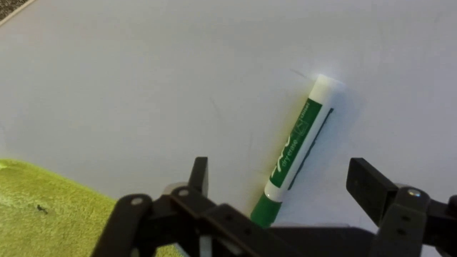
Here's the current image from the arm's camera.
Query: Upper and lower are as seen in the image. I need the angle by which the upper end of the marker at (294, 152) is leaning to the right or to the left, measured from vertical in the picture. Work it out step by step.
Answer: Ends: upper (331, 78); lower (258, 225)
Result: Right by 26 degrees
